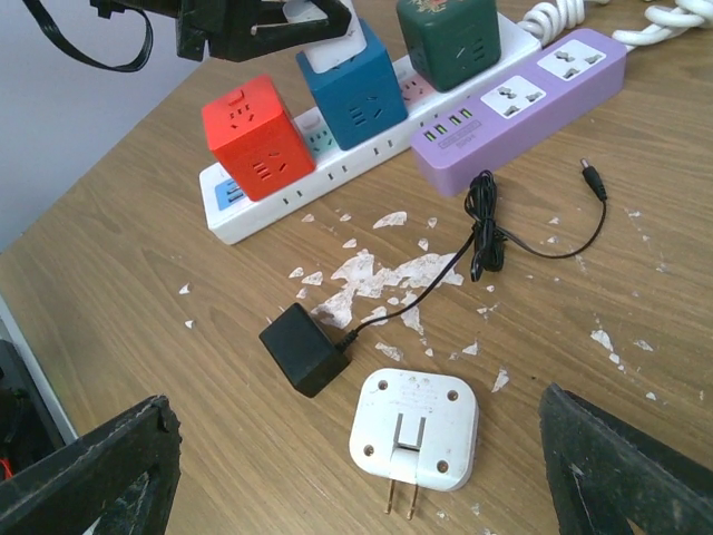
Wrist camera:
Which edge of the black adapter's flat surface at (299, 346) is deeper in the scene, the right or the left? left
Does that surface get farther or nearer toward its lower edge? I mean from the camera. nearer
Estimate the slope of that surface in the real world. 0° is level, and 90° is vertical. 1°
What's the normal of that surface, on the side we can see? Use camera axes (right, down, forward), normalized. x=-0.33, y=-0.50, z=-0.80
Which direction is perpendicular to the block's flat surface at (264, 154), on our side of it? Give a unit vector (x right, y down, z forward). x=0.34, y=0.72, z=-0.60
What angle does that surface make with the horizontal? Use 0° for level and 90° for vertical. 89°
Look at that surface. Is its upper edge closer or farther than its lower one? closer
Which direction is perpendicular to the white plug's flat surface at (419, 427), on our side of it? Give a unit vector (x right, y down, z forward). x=-0.34, y=-0.50, z=-0.80
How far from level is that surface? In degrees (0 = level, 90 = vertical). 1°
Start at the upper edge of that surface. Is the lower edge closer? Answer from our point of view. yep
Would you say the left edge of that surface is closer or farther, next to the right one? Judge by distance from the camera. farther
